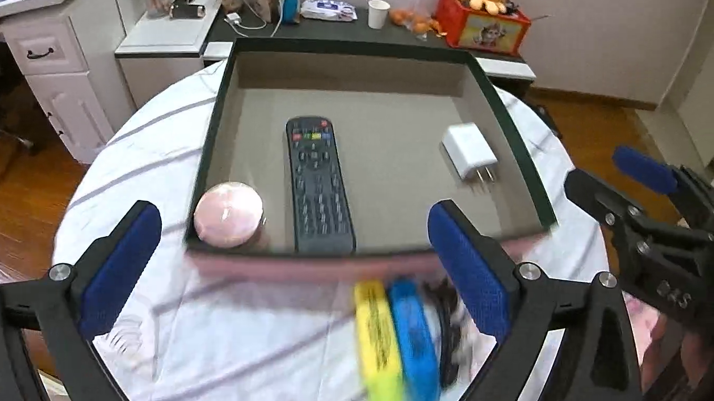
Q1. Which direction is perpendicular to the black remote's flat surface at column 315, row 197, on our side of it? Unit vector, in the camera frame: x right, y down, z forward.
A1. (0.17, -0.53, -0.83)

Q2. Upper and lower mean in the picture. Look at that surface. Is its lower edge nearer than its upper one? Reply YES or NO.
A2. YES

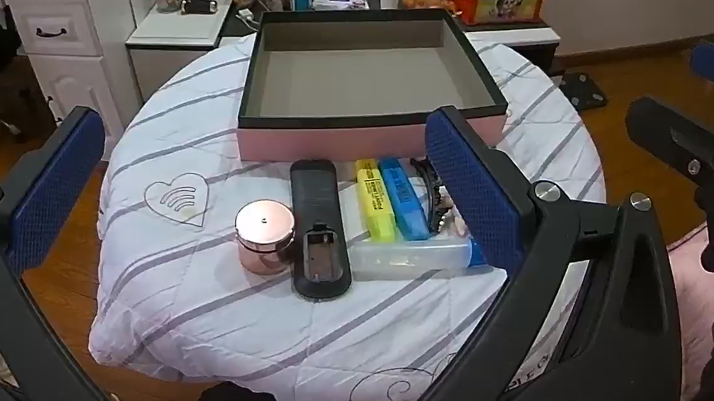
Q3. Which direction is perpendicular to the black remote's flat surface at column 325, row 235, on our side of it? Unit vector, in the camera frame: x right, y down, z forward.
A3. (0.10, -0.60, -0.79)

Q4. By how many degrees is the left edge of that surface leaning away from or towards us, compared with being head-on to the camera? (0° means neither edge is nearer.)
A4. 4° towards.

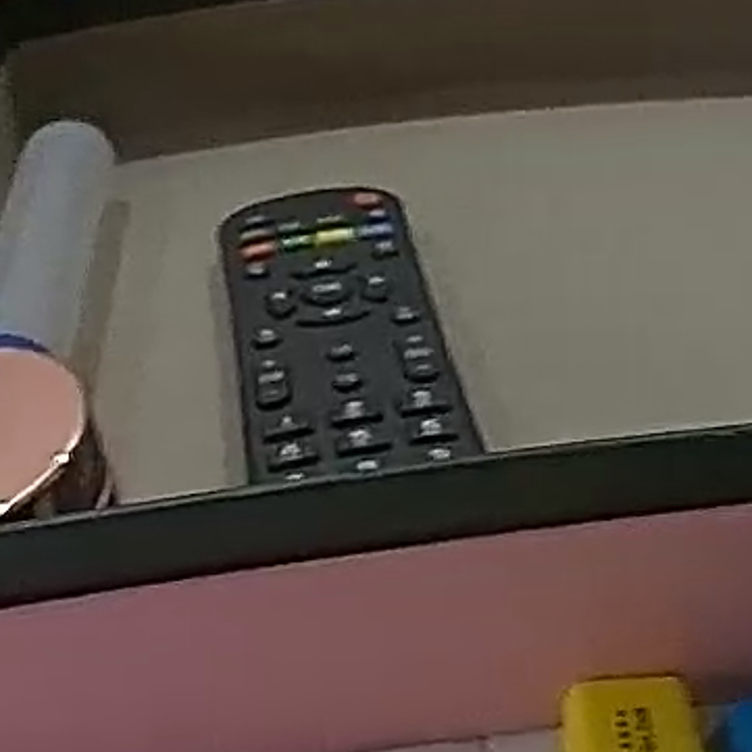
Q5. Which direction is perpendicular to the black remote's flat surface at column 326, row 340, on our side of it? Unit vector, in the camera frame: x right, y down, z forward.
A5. (-0.07, -0.81, -0.58)

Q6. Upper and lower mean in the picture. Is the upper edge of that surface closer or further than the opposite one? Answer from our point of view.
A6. Further.

